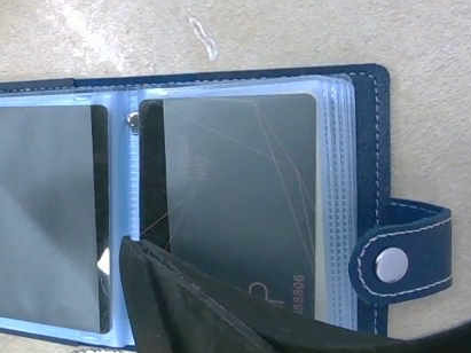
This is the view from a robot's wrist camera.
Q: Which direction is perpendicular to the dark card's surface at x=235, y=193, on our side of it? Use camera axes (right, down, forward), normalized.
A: (-0.03, 0.05, -1.00)
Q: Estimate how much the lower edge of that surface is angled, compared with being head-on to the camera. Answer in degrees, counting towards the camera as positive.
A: -5
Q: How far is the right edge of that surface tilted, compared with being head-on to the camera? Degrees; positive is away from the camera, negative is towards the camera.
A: -2
